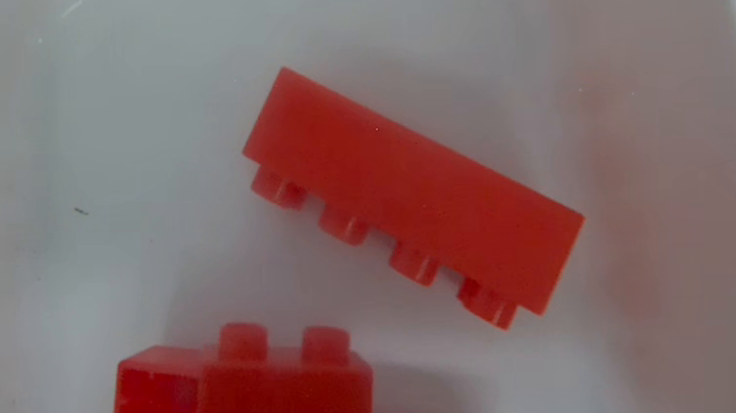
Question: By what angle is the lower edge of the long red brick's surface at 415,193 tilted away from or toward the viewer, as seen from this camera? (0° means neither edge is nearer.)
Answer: Toward by 1°

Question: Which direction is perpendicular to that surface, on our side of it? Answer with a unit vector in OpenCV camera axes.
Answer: [-0.05, 0.00, -1.00]

